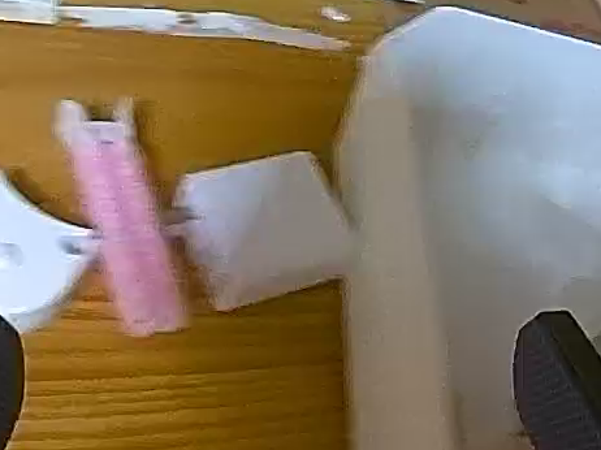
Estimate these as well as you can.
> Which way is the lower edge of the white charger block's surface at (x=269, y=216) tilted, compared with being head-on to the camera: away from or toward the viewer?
Toward the viewer.
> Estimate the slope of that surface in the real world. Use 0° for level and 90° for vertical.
2°.
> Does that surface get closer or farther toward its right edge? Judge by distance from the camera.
Farther.
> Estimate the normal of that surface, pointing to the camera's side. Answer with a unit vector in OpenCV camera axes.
[0.29, -0.50, -0.82]
